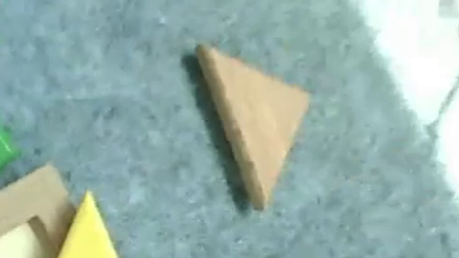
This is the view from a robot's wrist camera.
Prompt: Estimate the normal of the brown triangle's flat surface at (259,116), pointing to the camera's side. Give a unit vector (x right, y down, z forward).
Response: [0.37, -0.09, -0.92]

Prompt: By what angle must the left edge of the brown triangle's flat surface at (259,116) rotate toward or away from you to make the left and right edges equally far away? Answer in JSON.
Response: {"turn": "away", "degrees": 25}

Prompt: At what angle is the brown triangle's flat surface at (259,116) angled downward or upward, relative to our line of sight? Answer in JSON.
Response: {"direction": "up", "degrees": 7}

